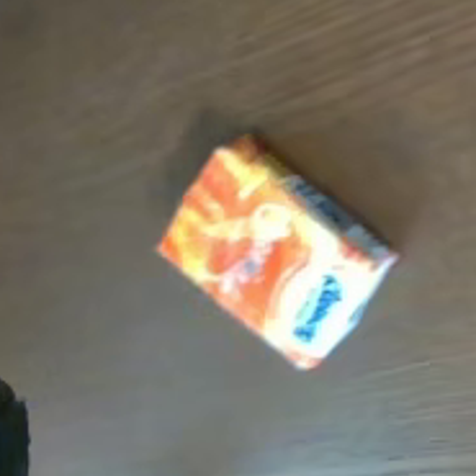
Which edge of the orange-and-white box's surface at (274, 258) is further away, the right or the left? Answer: The left edge.
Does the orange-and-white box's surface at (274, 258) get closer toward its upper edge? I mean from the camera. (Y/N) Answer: Y
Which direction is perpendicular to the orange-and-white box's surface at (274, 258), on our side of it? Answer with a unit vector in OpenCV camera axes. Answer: (-0.47, 0.28, -0.84)
